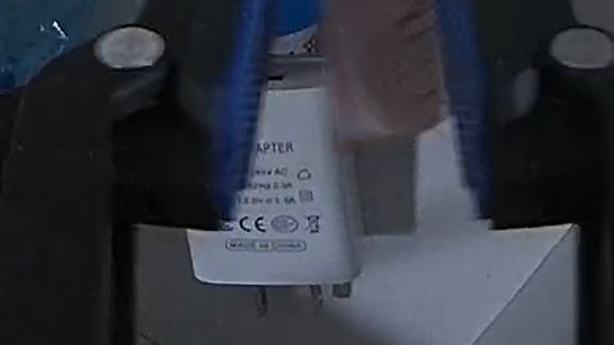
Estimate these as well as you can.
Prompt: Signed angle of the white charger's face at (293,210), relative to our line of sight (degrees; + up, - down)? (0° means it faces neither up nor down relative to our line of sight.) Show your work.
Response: Normal (right, down, forward): [-0.11, 0.43, -0.89]
Result: -29

